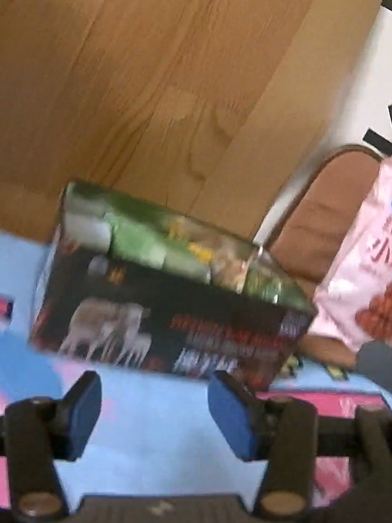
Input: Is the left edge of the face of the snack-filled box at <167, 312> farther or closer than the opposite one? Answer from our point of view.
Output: Closer.
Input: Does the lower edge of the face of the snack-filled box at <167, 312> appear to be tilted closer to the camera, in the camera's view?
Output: No.
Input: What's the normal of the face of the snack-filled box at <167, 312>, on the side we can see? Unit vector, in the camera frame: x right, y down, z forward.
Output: [0.27, 0.47, -0.84]
